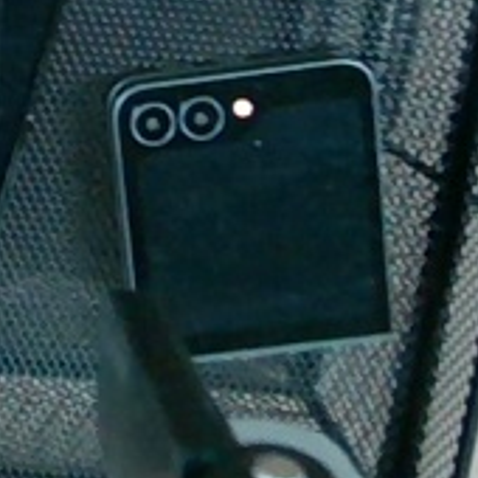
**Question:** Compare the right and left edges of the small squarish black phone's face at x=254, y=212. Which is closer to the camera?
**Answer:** The left edge

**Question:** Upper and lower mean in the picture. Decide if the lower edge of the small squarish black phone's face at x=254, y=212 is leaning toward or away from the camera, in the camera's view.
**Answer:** Away from the camera

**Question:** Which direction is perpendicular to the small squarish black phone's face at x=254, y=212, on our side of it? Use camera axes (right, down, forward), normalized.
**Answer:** [0.32, 0.39, -0.86]

